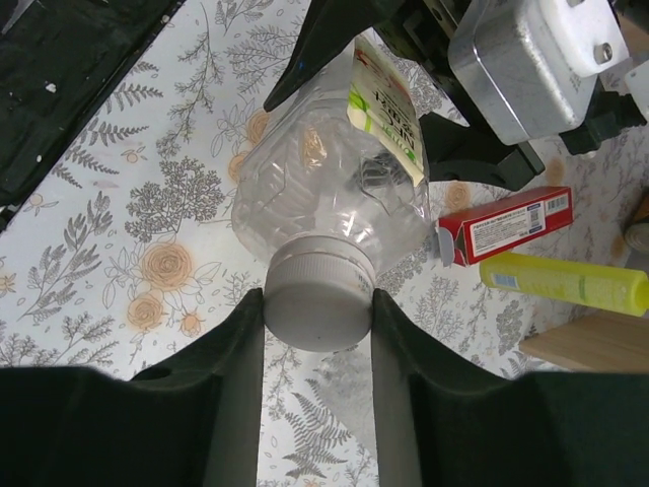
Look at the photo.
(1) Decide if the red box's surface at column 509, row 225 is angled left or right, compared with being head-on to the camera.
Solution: right
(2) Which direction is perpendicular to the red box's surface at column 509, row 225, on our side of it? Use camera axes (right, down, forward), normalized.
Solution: (0.43, 0.08, -0.90)
